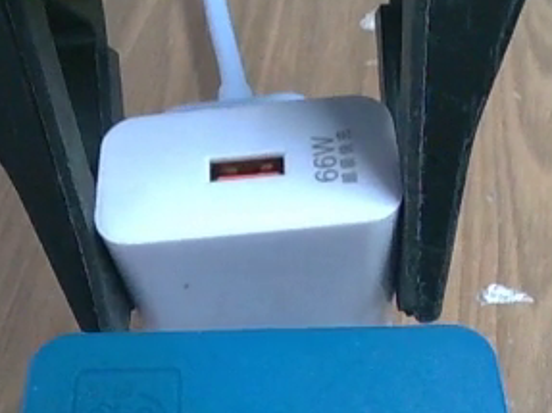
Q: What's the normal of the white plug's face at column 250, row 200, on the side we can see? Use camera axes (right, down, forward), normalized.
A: (-0.07, -0.66, -0.75)
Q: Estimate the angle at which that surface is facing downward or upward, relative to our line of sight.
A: 42° up
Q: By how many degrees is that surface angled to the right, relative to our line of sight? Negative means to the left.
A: -8
